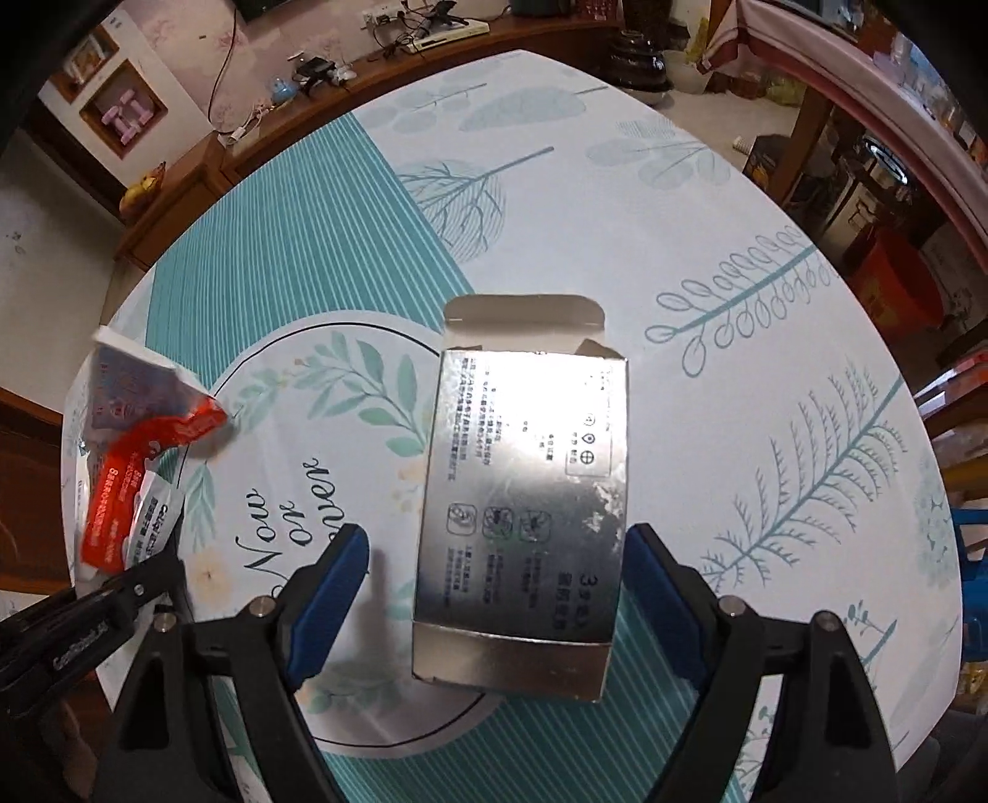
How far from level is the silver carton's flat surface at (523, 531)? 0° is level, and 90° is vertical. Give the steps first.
Normal (right, down, forward): x=-0.14, y=-0.27, z=-0.95
Up: x=-0.15, y=-0.30, z=-0.94
Result: 2 degrees
